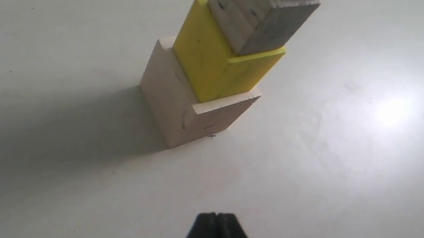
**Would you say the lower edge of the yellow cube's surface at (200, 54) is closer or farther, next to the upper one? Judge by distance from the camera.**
Farther

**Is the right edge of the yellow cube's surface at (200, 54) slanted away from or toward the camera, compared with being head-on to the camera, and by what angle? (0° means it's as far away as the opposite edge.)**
54° toward the camera

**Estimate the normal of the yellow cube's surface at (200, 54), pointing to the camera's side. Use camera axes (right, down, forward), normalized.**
(-0.79, 0.24, -0.57)

